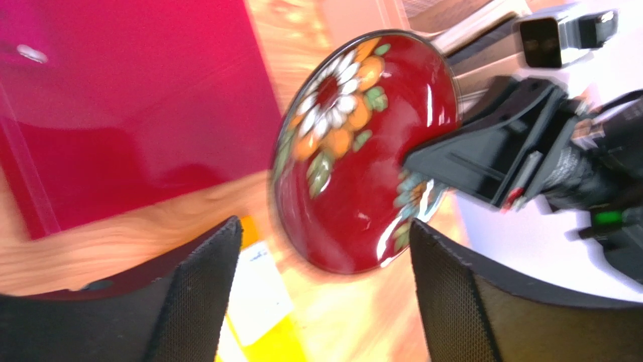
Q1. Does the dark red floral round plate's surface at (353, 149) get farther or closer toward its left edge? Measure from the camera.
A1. Closer.

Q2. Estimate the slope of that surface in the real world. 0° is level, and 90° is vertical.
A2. 31 degrees.

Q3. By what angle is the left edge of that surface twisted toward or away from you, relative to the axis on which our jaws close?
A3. Toward by 34 degrees.

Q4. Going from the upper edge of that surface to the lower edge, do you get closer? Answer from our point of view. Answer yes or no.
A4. No.

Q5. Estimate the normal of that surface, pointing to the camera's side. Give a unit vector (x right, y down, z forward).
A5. [0.55, 0.29, -0.78]

